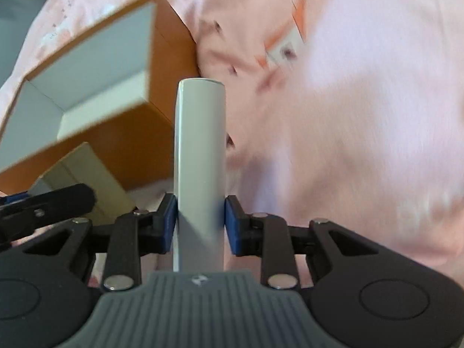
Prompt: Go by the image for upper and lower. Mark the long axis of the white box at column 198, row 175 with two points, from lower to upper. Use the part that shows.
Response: column 197, row 272 and column 200, row 78

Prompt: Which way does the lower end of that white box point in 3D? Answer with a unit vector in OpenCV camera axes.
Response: (-0.01, 1.00, 0.01)

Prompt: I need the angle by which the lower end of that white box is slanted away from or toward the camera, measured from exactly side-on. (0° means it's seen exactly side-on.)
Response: Away by 1 deg.

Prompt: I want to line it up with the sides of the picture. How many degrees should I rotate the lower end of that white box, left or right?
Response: Turn it right by 1 deg.

